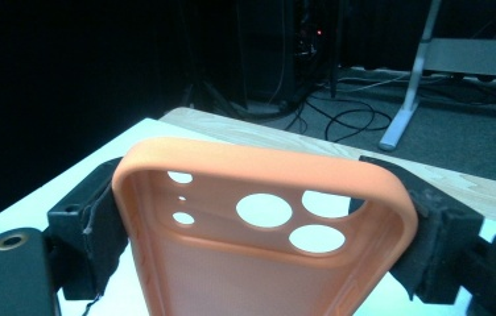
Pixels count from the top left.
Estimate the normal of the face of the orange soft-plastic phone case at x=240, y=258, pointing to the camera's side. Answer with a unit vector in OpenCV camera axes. [-0.07, 0.52, -0.85]
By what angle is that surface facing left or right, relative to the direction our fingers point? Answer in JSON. {"direction": "left", "degrees": 10}
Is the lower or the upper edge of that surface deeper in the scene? lower
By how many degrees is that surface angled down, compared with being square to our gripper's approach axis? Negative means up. 14
